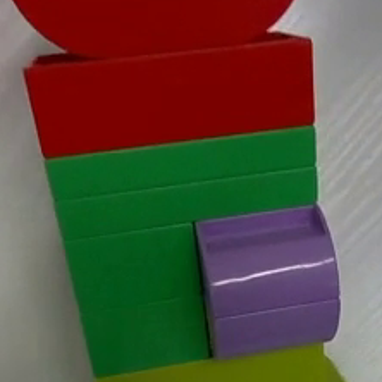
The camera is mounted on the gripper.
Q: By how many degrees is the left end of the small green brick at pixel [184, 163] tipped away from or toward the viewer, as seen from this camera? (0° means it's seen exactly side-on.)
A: toward by 6 degrees
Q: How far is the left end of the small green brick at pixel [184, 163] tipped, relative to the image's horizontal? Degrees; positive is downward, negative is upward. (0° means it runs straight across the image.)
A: 8
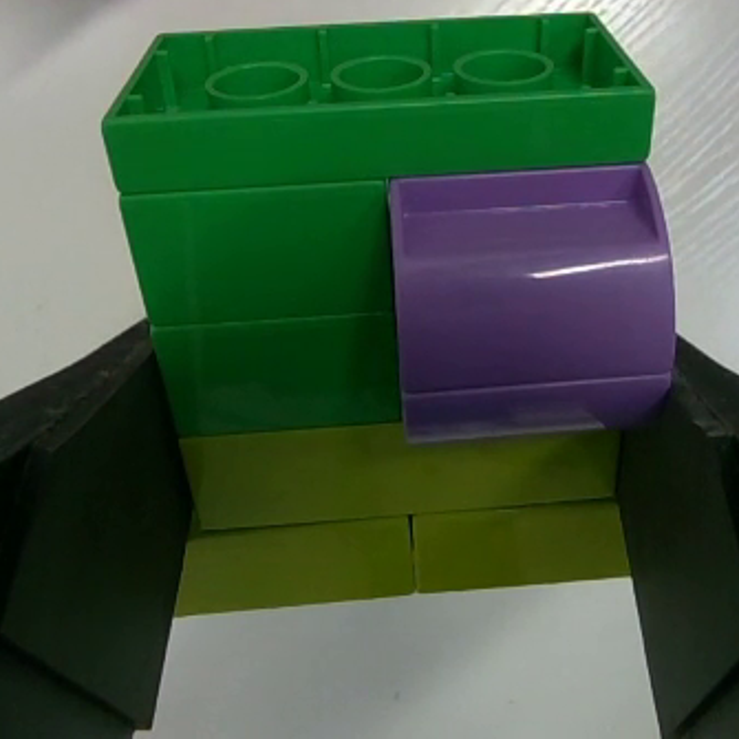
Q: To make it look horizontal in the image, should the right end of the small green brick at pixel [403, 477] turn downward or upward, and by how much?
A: turn it down by 1 degree
